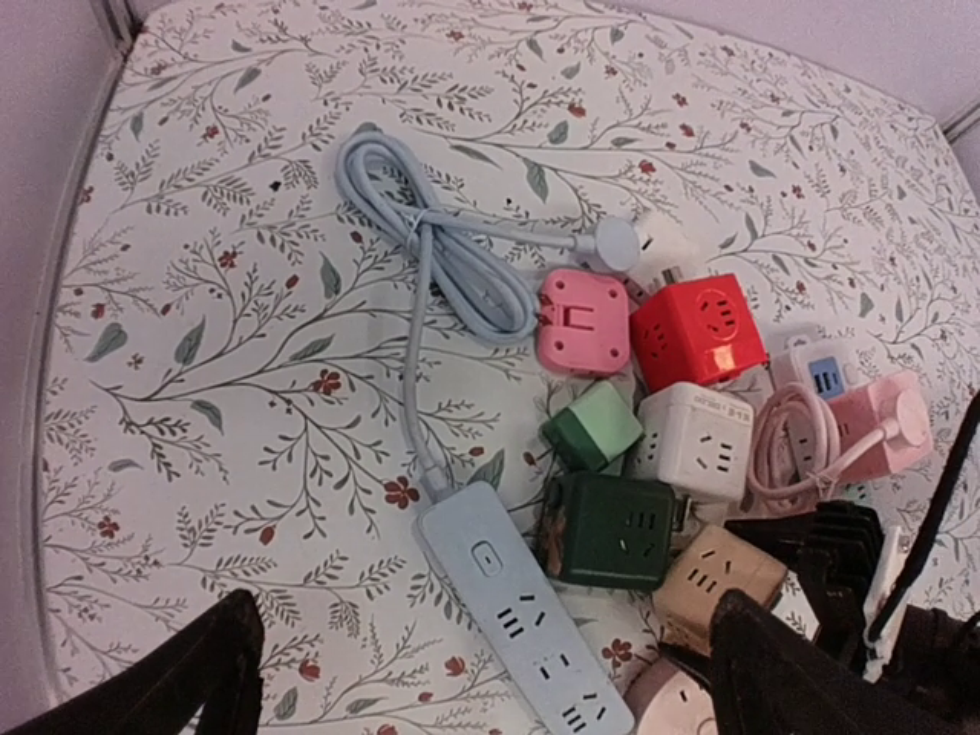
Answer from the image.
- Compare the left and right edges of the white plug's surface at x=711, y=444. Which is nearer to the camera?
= left
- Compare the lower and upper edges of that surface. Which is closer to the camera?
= lower
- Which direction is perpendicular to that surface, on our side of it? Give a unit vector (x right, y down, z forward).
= x=0.17, y=-0.28, z=-0.95
